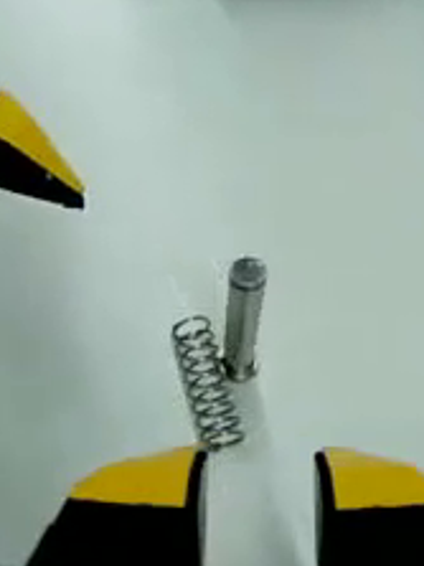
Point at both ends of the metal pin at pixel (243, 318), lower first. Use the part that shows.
(237, 379) and (249, 257)

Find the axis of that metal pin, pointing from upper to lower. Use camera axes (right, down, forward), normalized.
(-0.02, 0.63, 0.77)

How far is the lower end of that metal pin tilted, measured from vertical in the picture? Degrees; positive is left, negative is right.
6

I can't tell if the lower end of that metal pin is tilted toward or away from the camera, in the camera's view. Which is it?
Away from the camera.

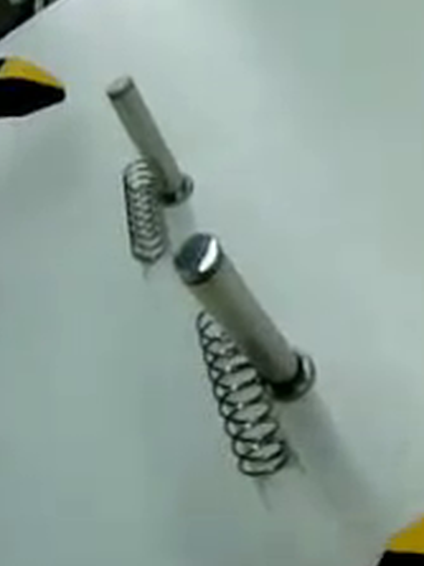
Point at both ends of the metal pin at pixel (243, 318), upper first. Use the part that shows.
(184, 243) and (307, 391)

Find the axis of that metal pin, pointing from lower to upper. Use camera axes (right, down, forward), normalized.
(-0.47, -0.55, -0.69)

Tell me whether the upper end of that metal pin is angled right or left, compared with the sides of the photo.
Left.

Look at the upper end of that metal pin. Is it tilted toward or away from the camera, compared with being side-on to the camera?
Toward the camera.

